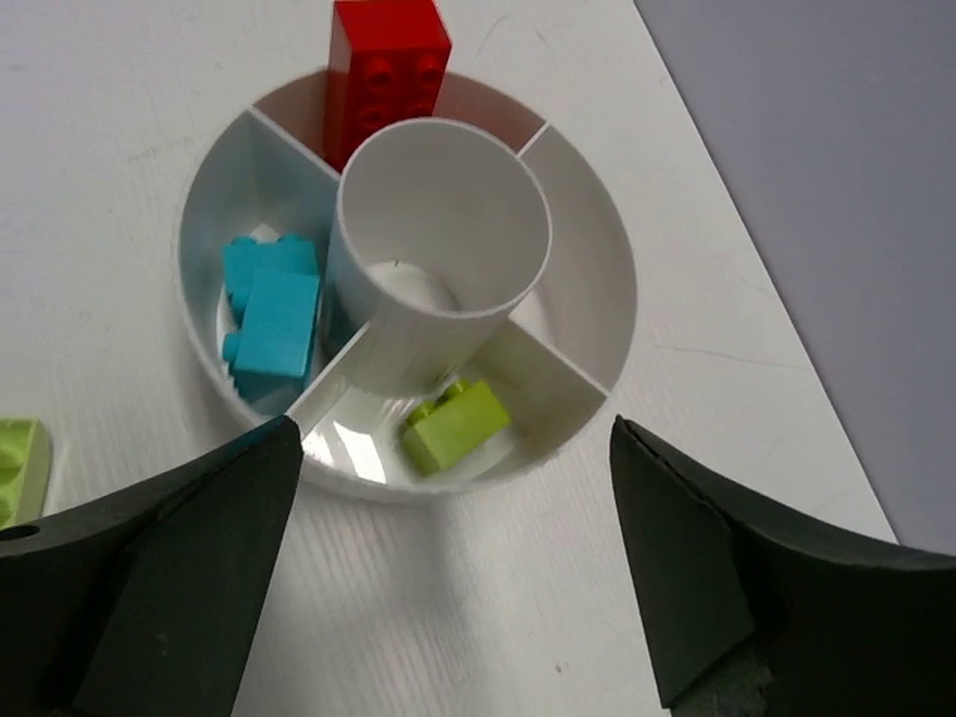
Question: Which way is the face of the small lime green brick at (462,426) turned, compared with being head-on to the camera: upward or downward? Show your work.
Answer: Normal (right, down, forward): (0.25, -0.27, -0.93)
Result: up

